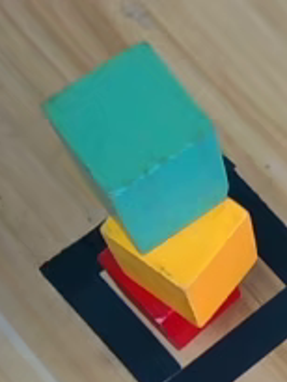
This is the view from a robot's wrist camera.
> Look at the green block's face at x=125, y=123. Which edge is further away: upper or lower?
The upper edge
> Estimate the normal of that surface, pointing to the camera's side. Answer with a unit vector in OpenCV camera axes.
(-0.20, -0.47, -0.86)
